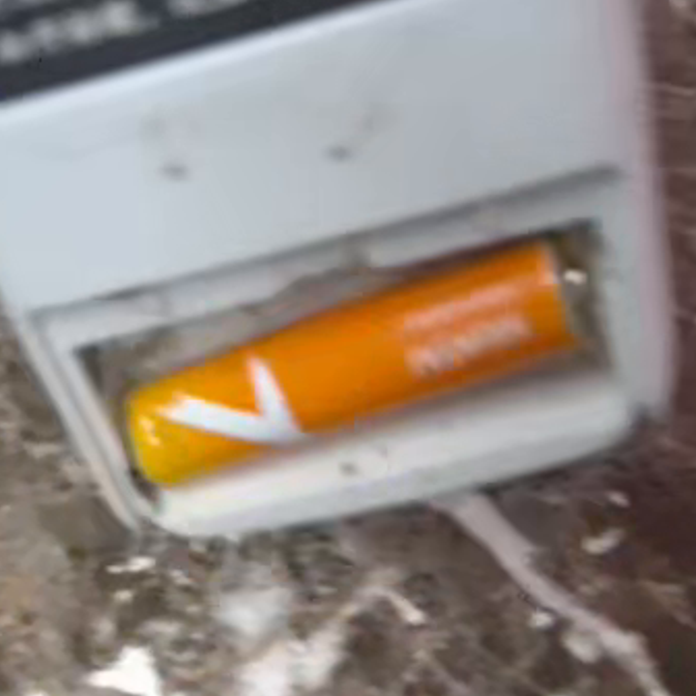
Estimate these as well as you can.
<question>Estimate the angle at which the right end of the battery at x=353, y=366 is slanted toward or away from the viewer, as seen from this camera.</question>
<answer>19 degrees toward the viewer</answer>
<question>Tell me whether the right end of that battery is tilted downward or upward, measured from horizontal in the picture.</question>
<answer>upward</answer>
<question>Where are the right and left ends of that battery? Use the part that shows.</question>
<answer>x=581, y=281 and x=129, y=449</answer>
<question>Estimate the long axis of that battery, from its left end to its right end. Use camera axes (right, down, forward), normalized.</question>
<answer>(0.90, -0.31, -0.31)</answer>
